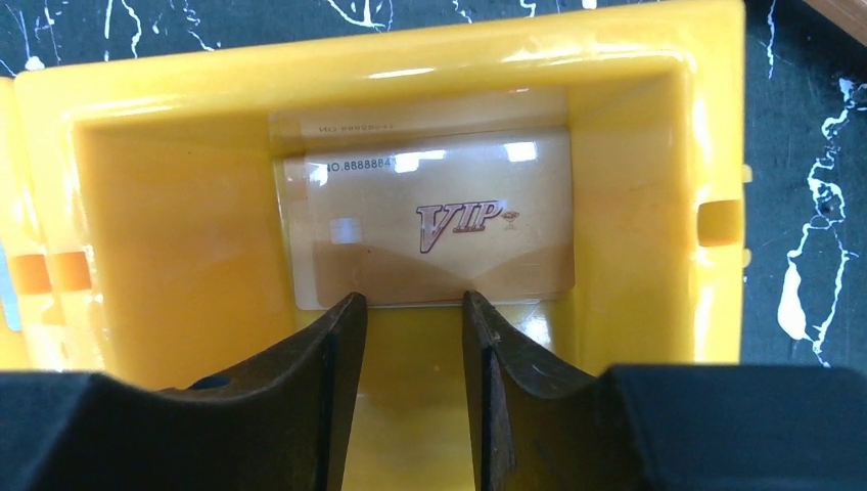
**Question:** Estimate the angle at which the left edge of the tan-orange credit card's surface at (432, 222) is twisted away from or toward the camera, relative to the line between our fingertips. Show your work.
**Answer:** Normal (right, down, forward): (-0.08, 0.21, -0.98)
Line between the fingertips: (1.00, -0.01, 0.01)
Result: 5 deg away from the camera.

